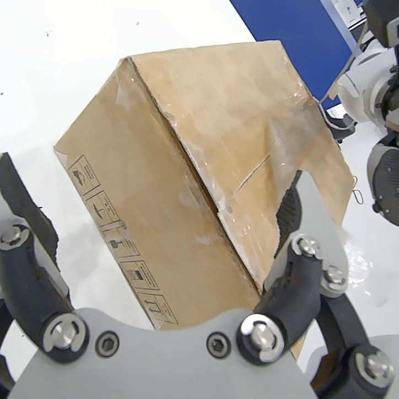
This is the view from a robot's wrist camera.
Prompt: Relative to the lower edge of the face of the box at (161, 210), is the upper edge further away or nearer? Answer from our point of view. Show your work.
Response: Normal (right, down, forward): (-0.50, 0.44, -0.75)
Result: Nearer

